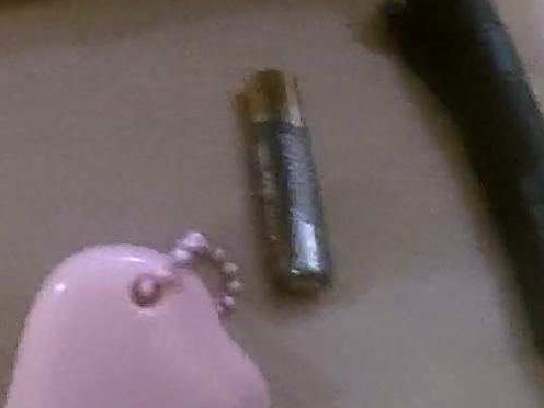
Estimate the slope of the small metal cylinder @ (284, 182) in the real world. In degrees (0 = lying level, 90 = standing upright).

3°.

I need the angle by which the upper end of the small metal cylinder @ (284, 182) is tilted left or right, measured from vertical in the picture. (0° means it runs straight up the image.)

9° left.

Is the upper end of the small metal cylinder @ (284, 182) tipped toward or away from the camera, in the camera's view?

Away.

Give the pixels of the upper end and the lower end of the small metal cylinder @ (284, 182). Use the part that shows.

(262, 70) and (300, 295)

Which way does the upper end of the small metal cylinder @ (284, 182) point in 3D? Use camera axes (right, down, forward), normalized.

x=-0.12, y=-0.93, z=0.34

